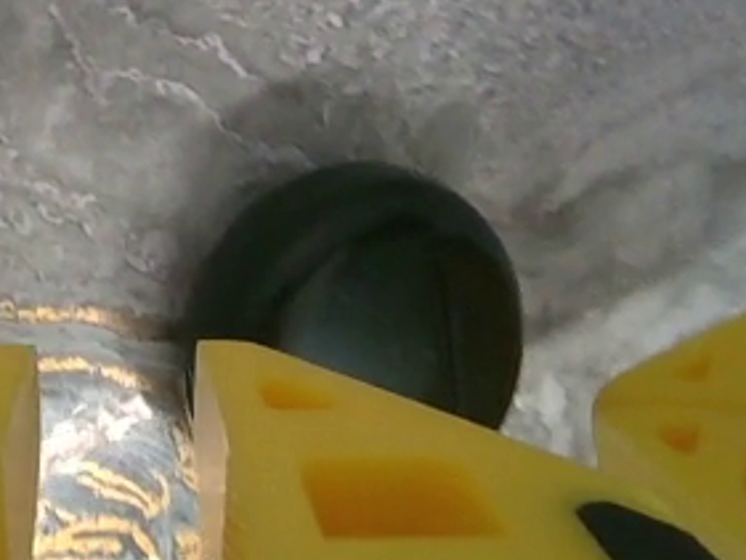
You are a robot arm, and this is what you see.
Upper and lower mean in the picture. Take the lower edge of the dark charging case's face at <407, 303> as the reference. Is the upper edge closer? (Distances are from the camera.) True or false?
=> True.
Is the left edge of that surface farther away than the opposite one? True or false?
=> False.
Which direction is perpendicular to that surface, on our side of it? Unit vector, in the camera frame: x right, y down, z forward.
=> [0.63, 0.25, -0.73]
